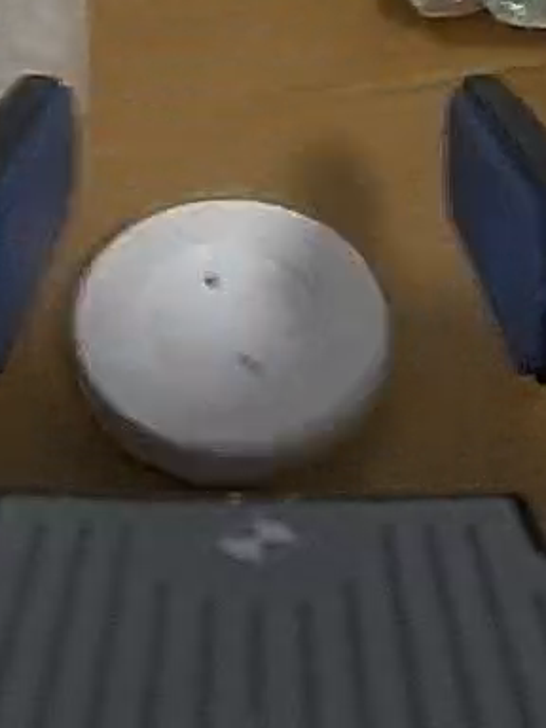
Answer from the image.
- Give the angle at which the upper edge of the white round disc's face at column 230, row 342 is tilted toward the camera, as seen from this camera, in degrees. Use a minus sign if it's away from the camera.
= -26
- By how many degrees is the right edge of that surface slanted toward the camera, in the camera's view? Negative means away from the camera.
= -4
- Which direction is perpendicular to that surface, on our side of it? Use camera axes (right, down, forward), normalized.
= x=0.08, y=-0.43, z=-0.90
